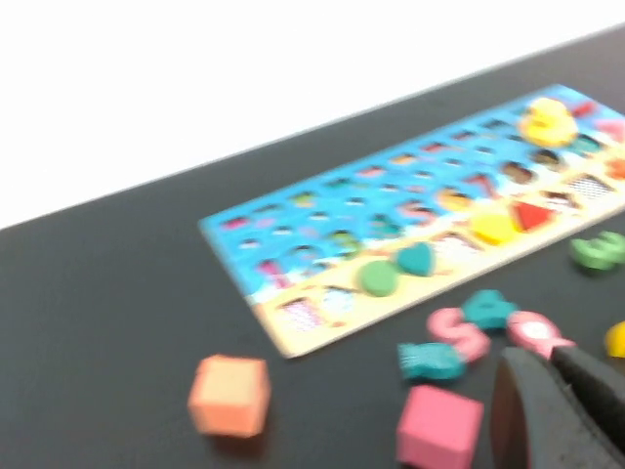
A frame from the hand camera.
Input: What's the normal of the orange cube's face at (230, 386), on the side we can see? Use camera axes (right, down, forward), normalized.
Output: x=-0.05, y=-0.77, z=-0.64
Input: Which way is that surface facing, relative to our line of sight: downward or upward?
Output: up
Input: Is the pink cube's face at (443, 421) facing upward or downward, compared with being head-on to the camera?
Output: up
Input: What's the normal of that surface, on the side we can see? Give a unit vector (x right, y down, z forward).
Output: x=-0.04, y=-0.77, z=-0.64
